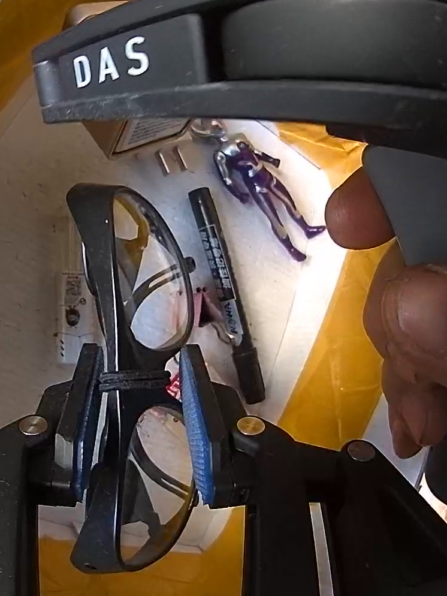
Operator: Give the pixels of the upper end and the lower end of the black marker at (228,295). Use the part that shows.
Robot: (196,189) and (256,402)
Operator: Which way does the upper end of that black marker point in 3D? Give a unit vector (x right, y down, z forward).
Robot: [-0.28, -0.96, -0.08]
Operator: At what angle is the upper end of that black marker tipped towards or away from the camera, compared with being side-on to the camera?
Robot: 5 degrees towards the camera
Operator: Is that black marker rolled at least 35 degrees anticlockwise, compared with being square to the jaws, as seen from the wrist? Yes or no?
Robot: no
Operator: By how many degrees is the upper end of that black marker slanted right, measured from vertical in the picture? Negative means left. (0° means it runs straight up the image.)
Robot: -16
